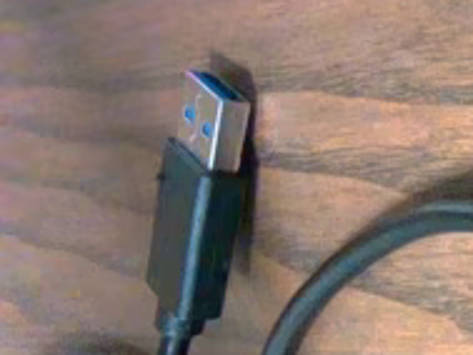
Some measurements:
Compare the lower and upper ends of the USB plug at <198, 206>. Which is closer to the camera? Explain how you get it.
Ends: lower <178, 334>; upper <219, 76>
Axis, upper to lower (right, down, forward): [-0.18, 0.89, 0.43]
Result: Upper.
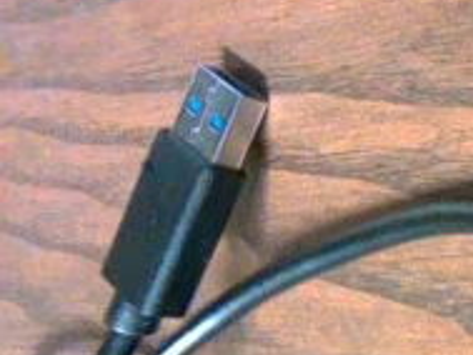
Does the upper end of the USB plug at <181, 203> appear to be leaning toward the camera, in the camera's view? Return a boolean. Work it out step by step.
Ends: upper <231, 76>; lower <130, 334>
Axis, lower to upper (right, down, forward): [0.32, -0.82, -0.47]
Result: True
